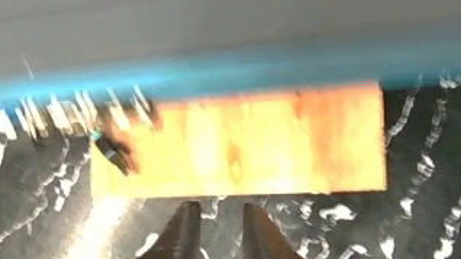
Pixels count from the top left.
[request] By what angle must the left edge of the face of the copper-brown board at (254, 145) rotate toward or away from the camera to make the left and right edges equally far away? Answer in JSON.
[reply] {"turn": "toward", "degrees": 7}
